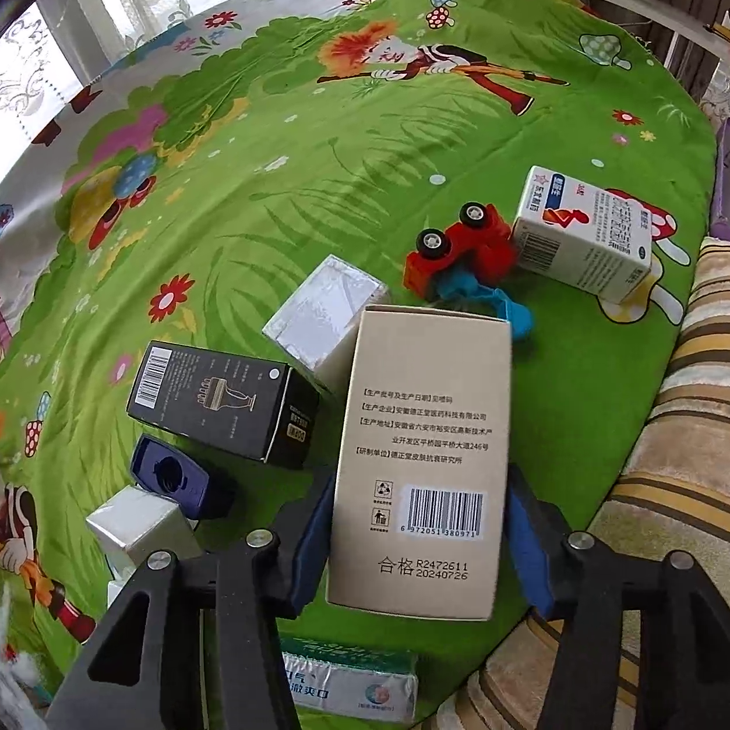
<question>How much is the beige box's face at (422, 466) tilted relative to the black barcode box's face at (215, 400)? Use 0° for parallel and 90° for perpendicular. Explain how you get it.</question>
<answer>Normal (right, down, forward): [-0.16, -0.34, -0.93]
Other normal: [-0.18, -0.34, -0.92]
Result: 1 deg</answer>
